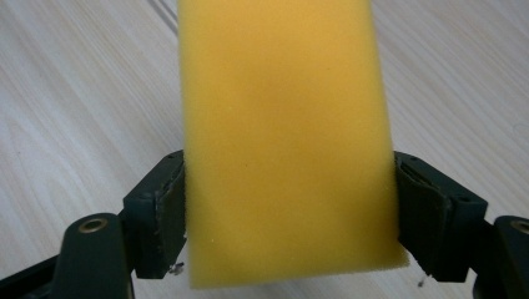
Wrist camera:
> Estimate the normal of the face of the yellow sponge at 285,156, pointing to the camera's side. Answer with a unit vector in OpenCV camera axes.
x=0.01, y=-0.09, z=-1.00
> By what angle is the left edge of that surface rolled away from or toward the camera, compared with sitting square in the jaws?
0 degrees
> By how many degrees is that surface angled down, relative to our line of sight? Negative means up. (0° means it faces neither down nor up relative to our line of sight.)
-4
